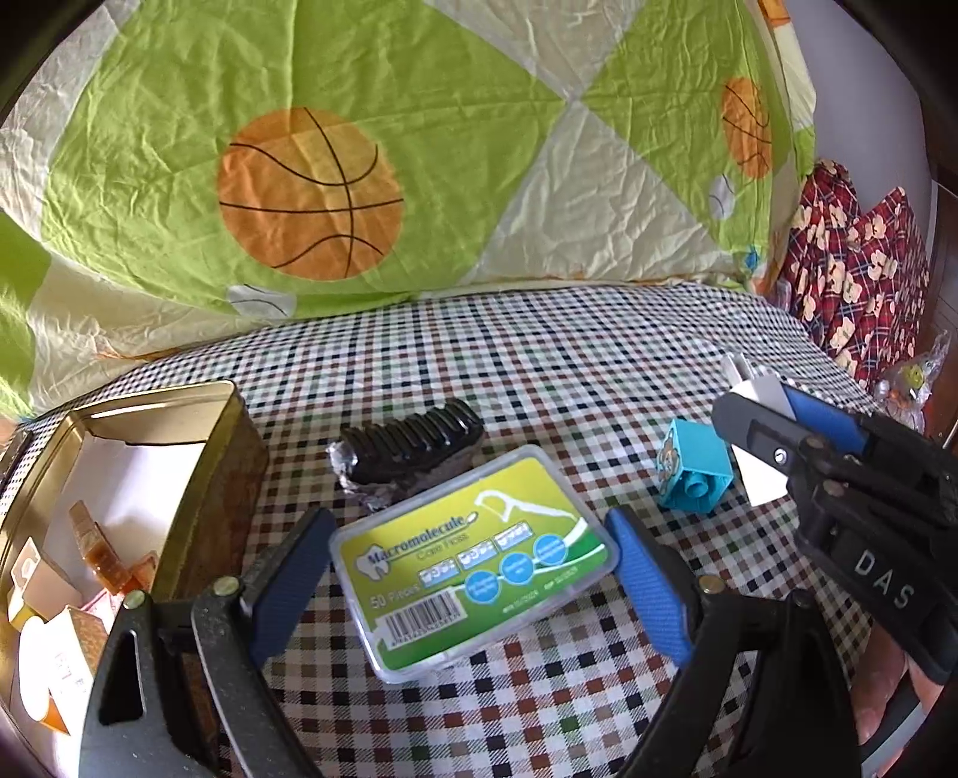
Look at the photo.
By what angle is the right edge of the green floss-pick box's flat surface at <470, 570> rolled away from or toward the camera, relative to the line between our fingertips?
toward by 3 degrees
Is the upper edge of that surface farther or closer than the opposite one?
farther
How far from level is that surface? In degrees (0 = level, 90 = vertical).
9 degrees
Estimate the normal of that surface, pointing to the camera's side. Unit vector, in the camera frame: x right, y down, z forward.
(-0.02, -0.69, -0.72)
